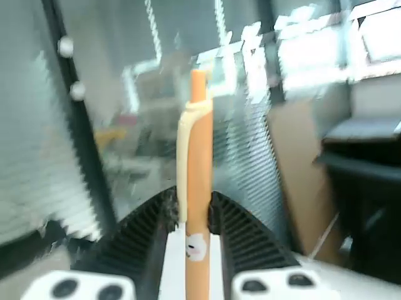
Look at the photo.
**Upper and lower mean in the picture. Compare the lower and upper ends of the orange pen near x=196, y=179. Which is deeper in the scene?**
the lower end

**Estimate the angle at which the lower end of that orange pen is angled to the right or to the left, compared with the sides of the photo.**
0°

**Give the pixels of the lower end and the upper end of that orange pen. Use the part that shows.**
x=196, y=299 and x=196, y=70

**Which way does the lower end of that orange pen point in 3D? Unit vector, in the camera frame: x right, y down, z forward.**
x=0.00, y=0.99, z=0.17

